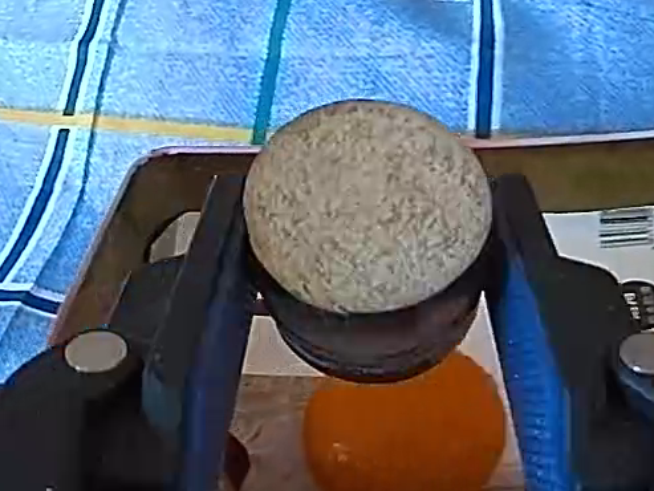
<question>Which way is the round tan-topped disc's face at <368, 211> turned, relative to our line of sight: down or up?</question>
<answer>up</answer>
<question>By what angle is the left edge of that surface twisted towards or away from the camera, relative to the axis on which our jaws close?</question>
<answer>4 degrees away</answer>
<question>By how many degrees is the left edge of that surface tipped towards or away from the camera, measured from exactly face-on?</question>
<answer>4 degrees away</answer>
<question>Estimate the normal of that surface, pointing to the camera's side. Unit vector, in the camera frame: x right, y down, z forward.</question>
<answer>(-0.11, -0.40, -0.91)</answer>
